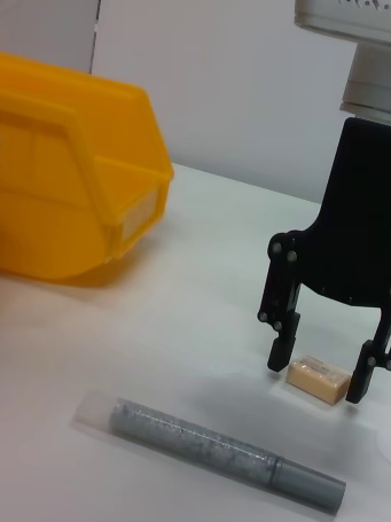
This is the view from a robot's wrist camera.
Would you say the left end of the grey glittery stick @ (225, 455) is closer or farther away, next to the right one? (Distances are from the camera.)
Farther away.
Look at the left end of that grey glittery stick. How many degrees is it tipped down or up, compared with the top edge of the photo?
21° up.
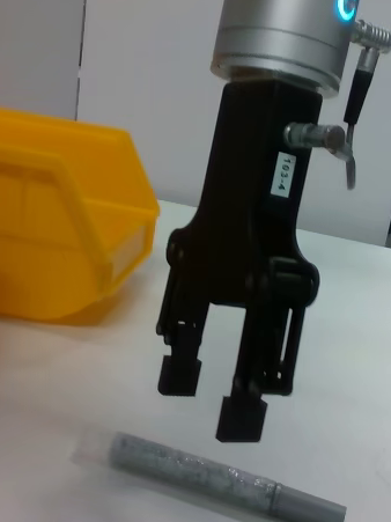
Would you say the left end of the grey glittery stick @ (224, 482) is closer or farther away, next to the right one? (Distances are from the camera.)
Farther away.
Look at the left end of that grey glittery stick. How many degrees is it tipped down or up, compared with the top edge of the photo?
16° up.
